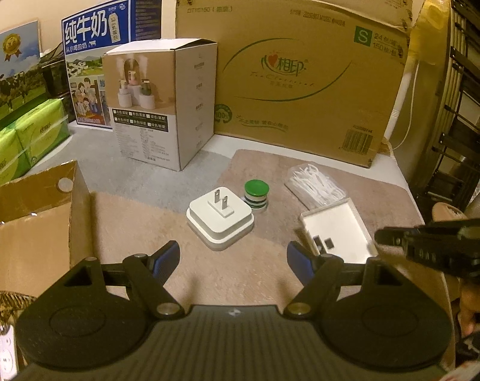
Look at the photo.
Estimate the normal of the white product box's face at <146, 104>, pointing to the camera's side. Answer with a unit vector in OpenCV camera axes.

x=-0.28, y=0.62, z=-0.73

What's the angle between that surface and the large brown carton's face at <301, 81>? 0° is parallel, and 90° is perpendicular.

3°

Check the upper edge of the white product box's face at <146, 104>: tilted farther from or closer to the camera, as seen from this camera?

closer

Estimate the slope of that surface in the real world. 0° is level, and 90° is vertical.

89°

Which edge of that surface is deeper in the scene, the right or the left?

the left edge

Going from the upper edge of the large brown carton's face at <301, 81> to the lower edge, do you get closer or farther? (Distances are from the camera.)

farther

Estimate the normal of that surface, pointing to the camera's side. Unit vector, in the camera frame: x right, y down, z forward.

x=-0.24, y=0.64, z=-0.73

